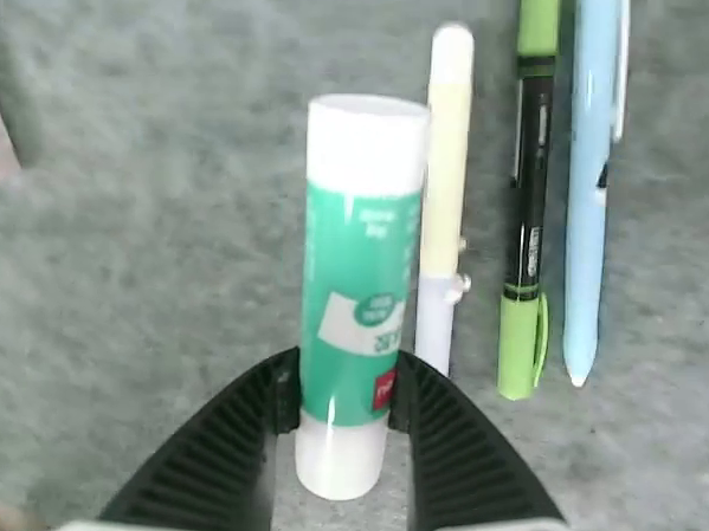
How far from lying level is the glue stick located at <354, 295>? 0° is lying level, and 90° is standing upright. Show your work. Ends: lower <333, 499>; upper <375, 95>
Axis, upper to lower (right, down, forward): [-0.09, 0.89, 0.44]
Up: [-0.04, 0.36, -0.93]
Result: 4 degrees
